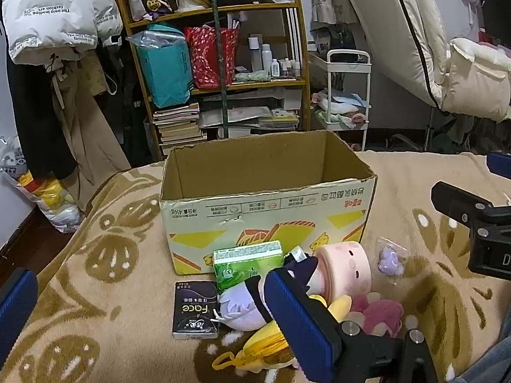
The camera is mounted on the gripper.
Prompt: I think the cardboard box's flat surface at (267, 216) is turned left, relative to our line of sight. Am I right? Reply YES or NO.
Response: NO

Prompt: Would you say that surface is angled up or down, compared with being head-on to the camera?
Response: down

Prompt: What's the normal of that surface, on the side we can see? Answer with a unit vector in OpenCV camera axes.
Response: x=0.19, y=0.55, z=-0.81

